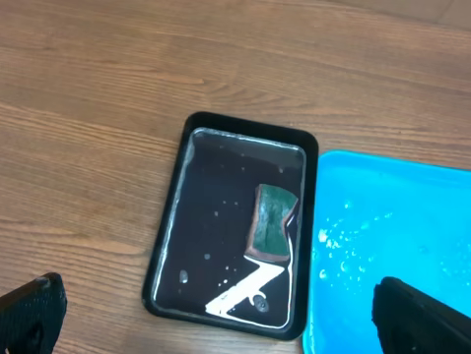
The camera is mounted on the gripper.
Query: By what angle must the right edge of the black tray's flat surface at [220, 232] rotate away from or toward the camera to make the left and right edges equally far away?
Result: Turn it 4 degrees toward the camera
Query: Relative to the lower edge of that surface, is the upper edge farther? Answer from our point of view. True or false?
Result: True
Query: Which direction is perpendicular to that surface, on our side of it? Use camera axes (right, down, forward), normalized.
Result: [0.11, -0.37, -0.92]
